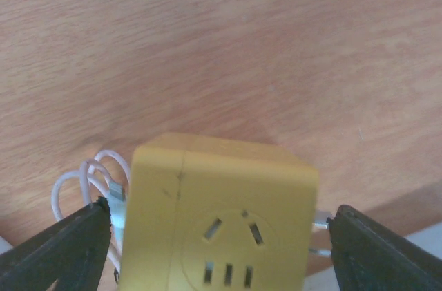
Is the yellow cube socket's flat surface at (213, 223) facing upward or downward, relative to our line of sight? down
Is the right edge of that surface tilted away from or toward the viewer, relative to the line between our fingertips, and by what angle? 0 degrees
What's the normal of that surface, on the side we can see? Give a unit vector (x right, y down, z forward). x=-0.01, y=0.09, z=-1.00
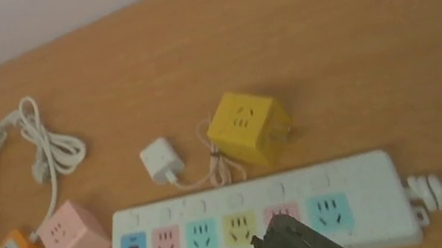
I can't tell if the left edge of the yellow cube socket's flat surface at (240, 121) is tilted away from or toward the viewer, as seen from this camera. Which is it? away
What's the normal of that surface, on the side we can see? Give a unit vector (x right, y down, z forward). x=-0.40, y=-0.46, z=-0.79
